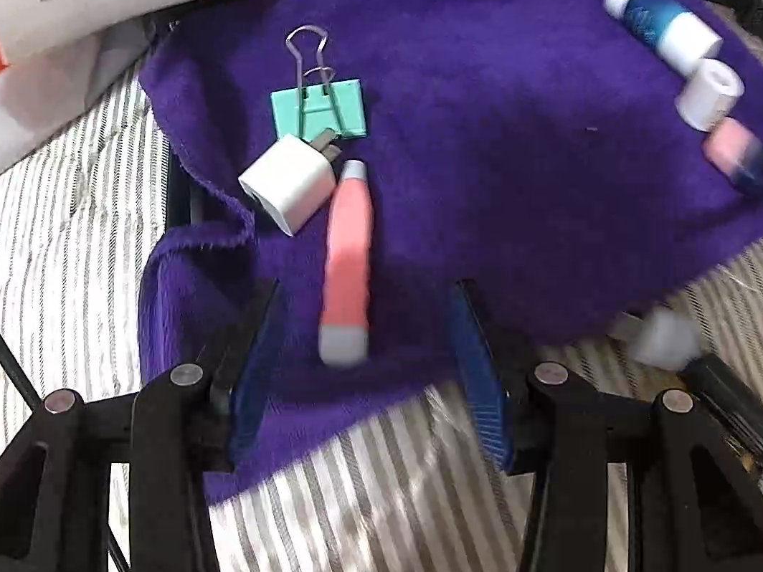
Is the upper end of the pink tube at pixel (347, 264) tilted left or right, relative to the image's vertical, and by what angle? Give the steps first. Ends: upper (355, 160); lower (339, 367)
Result: 5 deg right
